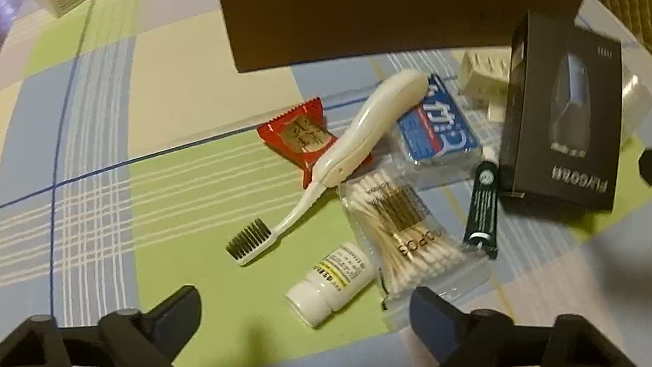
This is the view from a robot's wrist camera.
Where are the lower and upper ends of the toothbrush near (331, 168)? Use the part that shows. (242, 267) and (419, 69)
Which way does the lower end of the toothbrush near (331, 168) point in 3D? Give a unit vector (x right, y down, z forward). (-0.66, 0.74, -0.09)
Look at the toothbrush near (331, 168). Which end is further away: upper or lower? upper
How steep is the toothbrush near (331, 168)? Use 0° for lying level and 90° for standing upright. 17 degrees
